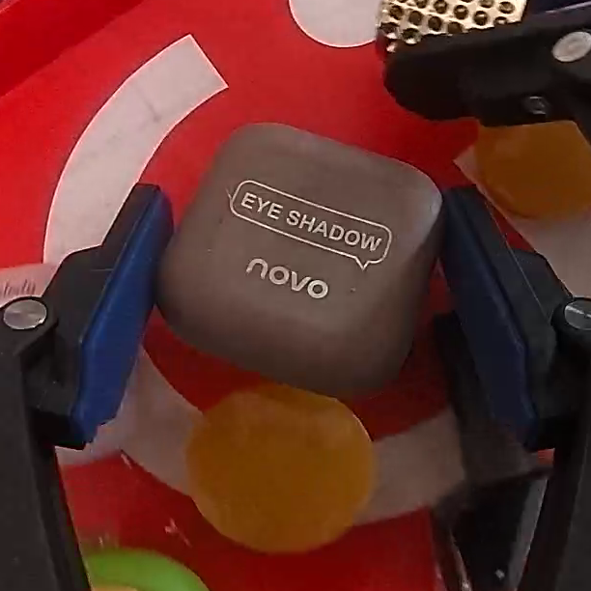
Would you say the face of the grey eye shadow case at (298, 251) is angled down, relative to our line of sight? nope
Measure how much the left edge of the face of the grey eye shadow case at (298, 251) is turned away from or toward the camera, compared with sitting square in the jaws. 0°
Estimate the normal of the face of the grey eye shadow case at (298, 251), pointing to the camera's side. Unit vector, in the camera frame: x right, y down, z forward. x=0.01, y=-0.26, z=-0.97
